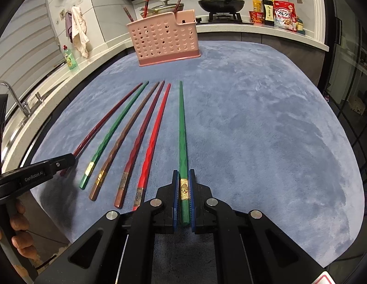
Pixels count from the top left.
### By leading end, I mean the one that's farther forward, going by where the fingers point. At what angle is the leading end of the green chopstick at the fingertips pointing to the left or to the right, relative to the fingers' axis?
2° to the left.

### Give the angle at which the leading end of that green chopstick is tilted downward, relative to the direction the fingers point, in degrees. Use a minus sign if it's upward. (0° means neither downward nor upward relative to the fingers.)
-32

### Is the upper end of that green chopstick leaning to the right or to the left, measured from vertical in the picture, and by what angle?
2° to the left.

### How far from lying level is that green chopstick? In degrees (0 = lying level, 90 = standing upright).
3°.

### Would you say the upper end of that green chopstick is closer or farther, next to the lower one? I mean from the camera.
Farther.

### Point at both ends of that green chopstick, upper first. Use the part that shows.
(180, 81) and (185, 225)

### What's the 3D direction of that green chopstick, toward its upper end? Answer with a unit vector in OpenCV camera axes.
x=-0.03, y=-0.74, z=0.67

